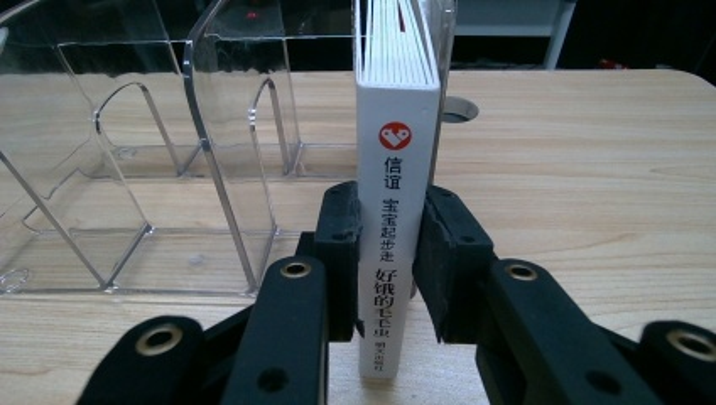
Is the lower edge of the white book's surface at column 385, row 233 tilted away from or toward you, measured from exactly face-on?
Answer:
away
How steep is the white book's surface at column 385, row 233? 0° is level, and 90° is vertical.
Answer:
82°
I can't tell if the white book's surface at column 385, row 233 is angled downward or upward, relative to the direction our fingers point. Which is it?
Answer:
down
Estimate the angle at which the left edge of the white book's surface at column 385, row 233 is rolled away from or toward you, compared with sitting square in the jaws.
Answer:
away by 2°
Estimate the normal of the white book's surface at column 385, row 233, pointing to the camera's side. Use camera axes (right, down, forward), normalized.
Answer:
[-0.03, 0.57, -0.82]
